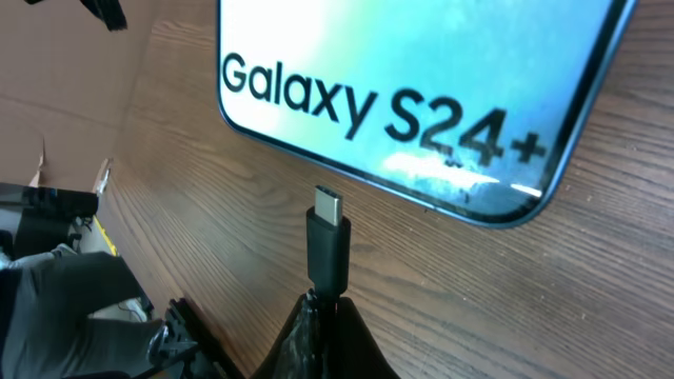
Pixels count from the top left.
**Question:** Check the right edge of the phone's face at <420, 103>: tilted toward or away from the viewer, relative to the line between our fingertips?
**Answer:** toward the viewer

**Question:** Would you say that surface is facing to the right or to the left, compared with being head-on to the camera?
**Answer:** to the left

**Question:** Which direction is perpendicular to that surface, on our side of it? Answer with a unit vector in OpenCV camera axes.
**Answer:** x=-0.54, y=0.21, z=-0.81

